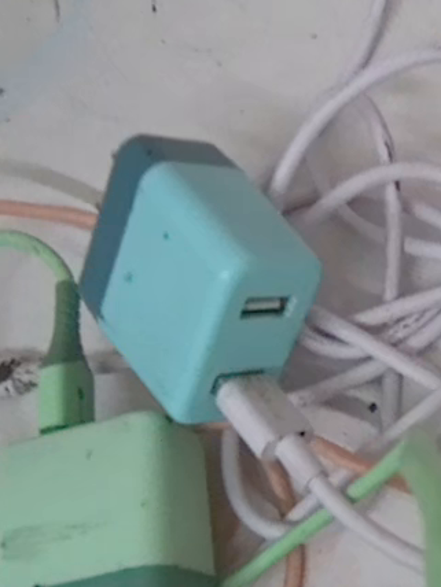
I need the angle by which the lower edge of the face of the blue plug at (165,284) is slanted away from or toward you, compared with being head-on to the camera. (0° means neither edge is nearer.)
away by 8°
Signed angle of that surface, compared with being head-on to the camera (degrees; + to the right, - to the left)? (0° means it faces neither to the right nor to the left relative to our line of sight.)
-47
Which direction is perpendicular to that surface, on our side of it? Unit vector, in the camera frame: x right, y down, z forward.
[-0.69, 0.10, -0.71]
